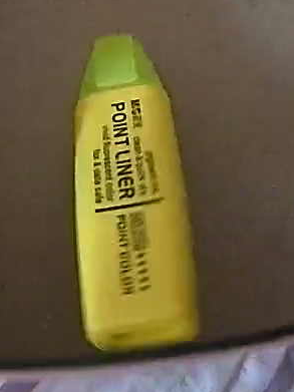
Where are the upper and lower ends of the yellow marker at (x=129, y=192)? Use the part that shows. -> (x=116, y=34) and (x=143, y=349)
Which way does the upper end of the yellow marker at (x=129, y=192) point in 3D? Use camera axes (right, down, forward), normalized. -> x=-0.09, y=-0.90, z=0.42
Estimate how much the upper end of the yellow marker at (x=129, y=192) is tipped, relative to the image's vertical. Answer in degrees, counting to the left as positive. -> 5
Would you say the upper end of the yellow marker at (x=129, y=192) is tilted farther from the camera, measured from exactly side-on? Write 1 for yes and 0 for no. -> 1
